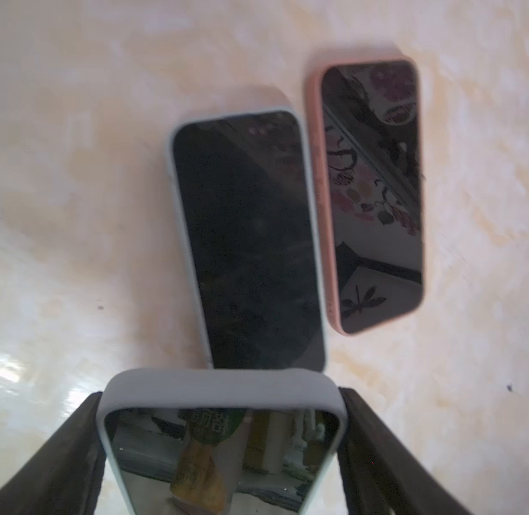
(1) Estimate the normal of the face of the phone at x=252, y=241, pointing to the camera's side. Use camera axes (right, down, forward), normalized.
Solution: (0.45, 0.18, -0.88)
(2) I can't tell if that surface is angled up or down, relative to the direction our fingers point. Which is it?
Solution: Up
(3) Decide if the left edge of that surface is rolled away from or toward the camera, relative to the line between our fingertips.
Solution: Toward the camera
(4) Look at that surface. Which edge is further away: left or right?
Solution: The right edge
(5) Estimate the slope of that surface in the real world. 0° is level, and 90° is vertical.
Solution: 1°
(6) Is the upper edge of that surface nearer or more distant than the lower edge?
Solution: Nearer
